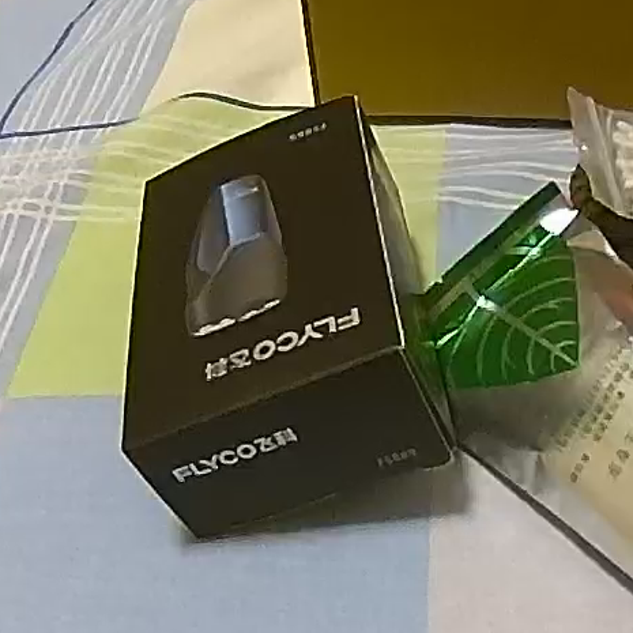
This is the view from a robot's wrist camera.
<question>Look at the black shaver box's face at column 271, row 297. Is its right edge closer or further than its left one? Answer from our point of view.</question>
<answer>Closer.</answer>
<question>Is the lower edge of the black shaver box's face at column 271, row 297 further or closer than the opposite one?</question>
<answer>Closer.</answer>
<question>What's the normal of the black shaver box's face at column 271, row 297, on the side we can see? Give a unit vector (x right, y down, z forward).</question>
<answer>(-0.39, -0.66, -0.64)</answer>
